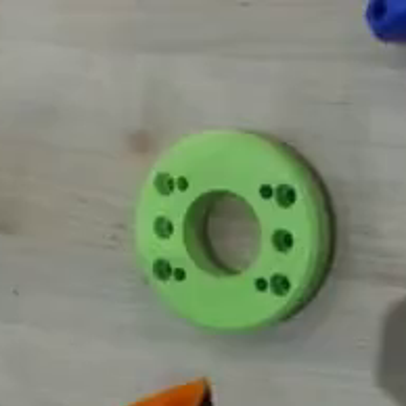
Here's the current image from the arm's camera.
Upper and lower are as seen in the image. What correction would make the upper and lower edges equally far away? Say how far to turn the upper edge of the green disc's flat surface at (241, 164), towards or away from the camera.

turn it 4° towards the camera

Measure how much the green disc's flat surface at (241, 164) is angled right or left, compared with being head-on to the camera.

26° left

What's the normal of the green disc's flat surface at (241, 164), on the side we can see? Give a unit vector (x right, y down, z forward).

x=-0.48, y=-0.01, z=-0.88

